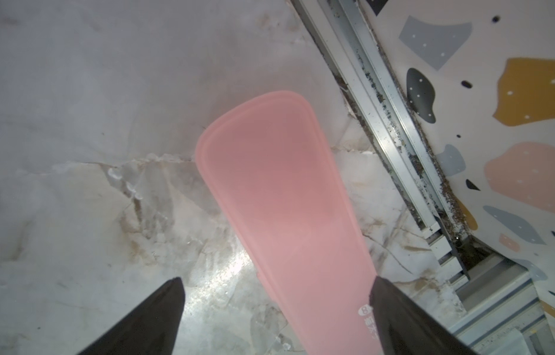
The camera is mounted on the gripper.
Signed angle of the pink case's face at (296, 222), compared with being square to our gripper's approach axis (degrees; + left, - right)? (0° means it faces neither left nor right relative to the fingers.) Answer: -5
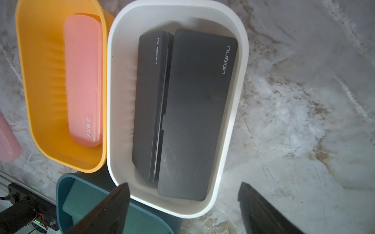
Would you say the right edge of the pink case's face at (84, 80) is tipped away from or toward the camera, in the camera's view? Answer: toward
